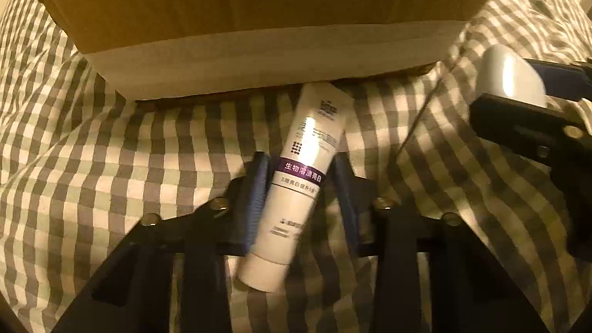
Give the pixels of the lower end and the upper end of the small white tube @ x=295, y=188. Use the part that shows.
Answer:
x=256, y=288 and x=332, y=84
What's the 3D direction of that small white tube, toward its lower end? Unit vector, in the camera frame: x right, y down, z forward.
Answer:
(-0.34, 0.92, -0.19)
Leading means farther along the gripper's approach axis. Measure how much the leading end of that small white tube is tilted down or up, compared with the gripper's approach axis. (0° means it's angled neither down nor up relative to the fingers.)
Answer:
47° up
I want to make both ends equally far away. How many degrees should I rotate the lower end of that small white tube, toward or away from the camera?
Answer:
Turn it 7° away from the camera
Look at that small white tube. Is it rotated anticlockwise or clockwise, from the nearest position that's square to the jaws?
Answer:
Clockwise
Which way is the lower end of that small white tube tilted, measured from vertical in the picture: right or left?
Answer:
Left
